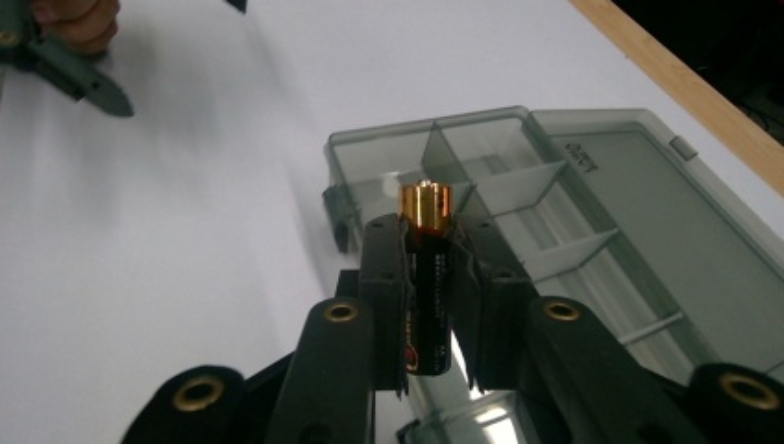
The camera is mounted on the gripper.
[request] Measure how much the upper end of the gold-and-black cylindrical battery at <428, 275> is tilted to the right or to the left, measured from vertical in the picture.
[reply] 2 degrees left
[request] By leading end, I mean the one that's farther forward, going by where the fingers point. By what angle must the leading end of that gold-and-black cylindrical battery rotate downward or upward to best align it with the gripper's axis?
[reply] Turn it 70 degrees down
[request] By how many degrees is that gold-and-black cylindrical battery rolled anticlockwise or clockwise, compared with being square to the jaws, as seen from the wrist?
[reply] 2 degrees anticlockwise
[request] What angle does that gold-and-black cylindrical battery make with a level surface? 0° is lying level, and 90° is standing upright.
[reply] 31 degrees
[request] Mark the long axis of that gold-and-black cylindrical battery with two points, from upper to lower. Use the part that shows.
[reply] <425, 182> and <432, 374>
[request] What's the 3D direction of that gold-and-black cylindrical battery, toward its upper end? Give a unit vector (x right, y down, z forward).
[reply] x=-0.03, y=-1.00, z=0.04
